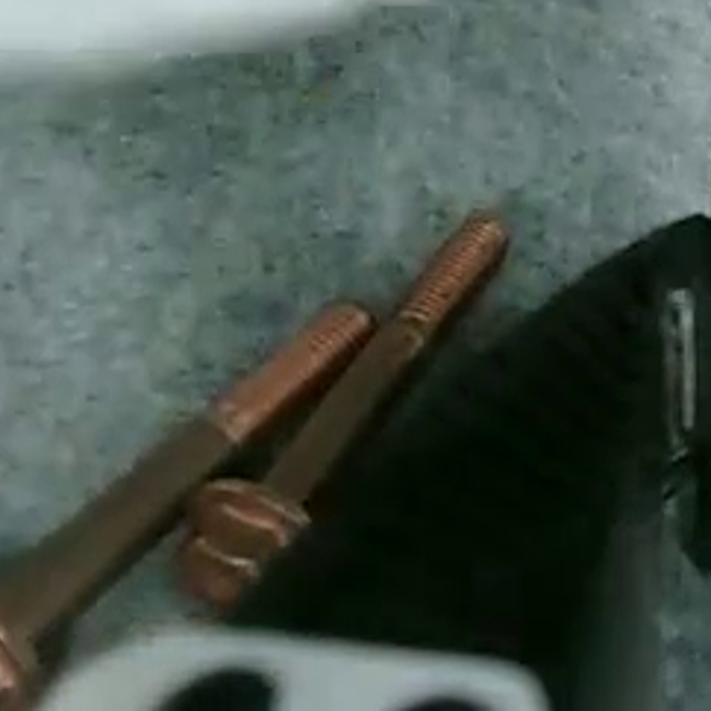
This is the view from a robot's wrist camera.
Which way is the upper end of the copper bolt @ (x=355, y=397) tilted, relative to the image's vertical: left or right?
Right.
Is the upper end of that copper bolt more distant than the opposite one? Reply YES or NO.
YES
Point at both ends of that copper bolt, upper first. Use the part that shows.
(x=500, y=223) and (x=191, y=597)
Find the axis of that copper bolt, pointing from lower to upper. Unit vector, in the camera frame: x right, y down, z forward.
[0.51, -0.63, 0.59]
